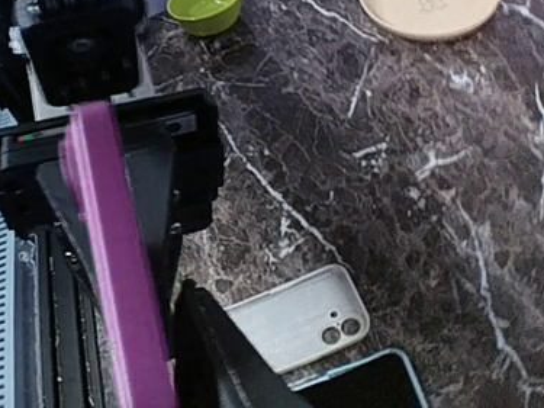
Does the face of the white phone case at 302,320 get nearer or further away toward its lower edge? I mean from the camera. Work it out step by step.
Normal (right, down, forward): [-0.15, -0.56, -0.81]
Result: Nearer.
